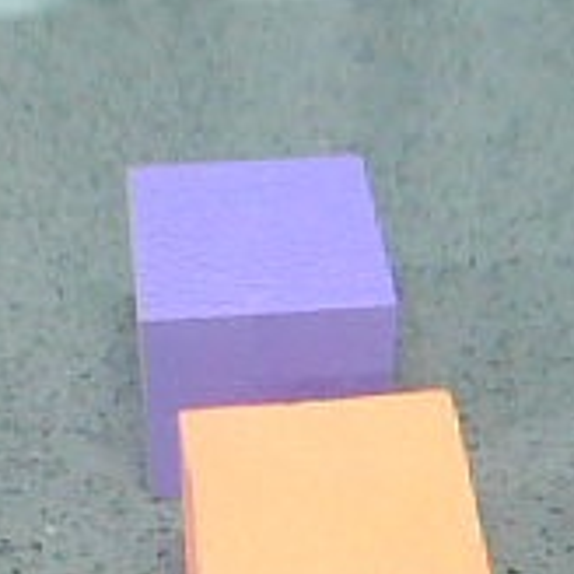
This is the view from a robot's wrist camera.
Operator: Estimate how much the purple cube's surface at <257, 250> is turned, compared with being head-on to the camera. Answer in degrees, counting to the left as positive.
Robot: 0
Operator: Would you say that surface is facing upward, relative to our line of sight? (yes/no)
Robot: Yes
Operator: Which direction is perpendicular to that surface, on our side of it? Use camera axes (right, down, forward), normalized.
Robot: (0.01, -0.77, -0.64)
